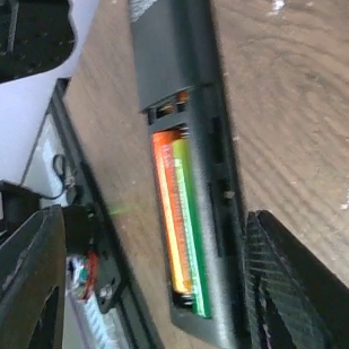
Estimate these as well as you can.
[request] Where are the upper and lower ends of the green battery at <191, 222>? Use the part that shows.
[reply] <179, 138> and <204, 317>
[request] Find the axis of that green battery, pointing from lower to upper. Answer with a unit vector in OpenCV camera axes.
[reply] (-0.13, -0.99, 0.10)
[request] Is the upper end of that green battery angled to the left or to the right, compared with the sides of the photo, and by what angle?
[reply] 8 degrees to the left.
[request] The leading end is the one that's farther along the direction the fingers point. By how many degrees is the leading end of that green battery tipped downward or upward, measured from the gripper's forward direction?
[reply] 47 degrees upward.
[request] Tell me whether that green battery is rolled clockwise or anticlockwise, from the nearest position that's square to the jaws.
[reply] Anticlockwise.
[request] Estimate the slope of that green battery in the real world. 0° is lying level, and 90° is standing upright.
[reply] 5 degrees.
